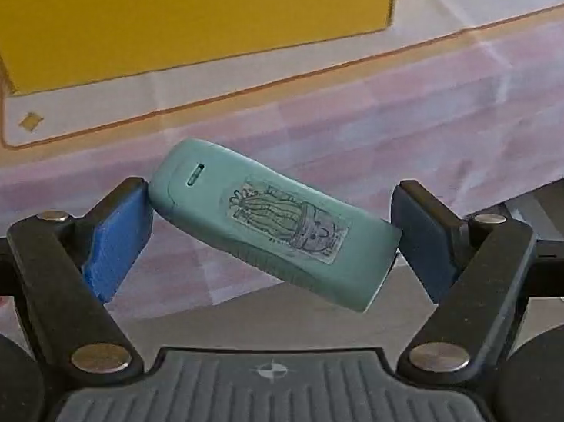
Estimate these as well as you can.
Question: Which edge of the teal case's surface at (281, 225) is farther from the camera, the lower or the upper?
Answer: upper

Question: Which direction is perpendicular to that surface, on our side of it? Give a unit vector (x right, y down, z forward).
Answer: [0.00, -0.37, -0.93]

